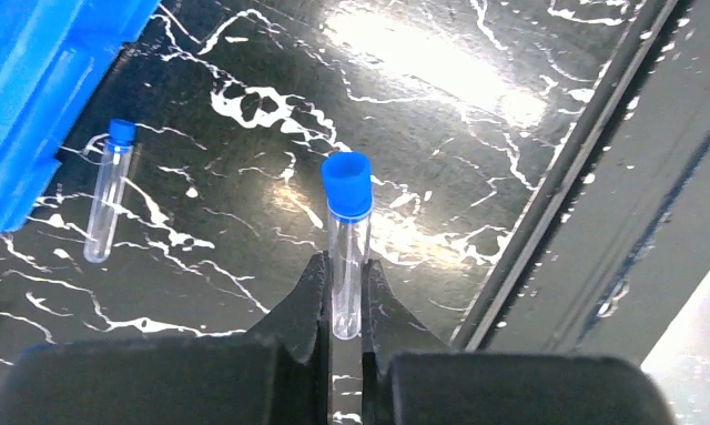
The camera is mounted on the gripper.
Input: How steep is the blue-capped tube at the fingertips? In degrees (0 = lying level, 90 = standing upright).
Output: 32°
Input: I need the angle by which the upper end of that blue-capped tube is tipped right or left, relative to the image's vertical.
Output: right by 2°
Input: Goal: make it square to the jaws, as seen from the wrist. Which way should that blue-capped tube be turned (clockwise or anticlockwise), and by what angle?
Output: turn it anticlockwise by 1°
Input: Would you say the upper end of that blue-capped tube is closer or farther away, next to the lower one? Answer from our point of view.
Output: closer
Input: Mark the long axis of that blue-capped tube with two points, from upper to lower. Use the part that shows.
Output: (351, 152) and (346, 339)
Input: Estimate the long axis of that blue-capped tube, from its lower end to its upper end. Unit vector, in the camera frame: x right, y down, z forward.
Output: [0.03, -0.64, -0.77]
